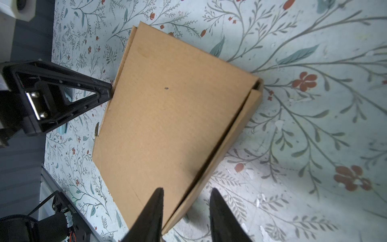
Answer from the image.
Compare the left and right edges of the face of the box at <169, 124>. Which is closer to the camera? The right edge
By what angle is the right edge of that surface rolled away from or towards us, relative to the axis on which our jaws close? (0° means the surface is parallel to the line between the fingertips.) 33° towards us
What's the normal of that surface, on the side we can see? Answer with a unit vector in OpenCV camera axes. x=-0.51, y=-0.01, z=-0.86
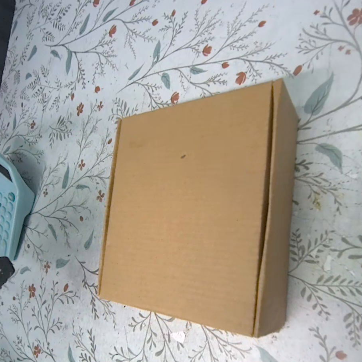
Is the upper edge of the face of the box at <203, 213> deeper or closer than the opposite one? Deeper
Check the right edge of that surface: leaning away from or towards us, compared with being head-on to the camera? Towards us
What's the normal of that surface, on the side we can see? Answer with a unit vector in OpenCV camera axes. x=-0.60, y=-0.27, z=-0.75
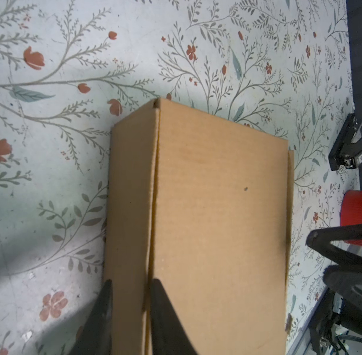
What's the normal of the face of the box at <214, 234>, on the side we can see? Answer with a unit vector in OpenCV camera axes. x=0.69, y=0.00, z=-0.72
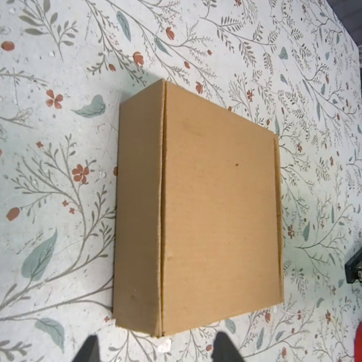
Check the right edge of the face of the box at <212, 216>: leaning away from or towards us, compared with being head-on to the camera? Away from us
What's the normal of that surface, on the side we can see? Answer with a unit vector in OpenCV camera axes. x=0.70, y=-0.12, z=-0.70
